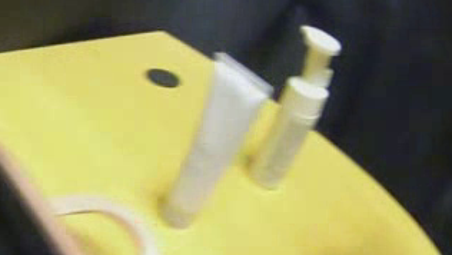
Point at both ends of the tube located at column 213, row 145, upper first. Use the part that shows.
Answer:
column 248, row 62 and column 169, row 225
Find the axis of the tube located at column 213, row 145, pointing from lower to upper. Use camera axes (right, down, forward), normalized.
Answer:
[0.36, -0.81, -0.47]
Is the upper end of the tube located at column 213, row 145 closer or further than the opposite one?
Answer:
Closer.
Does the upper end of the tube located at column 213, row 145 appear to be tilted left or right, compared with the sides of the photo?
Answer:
Right.
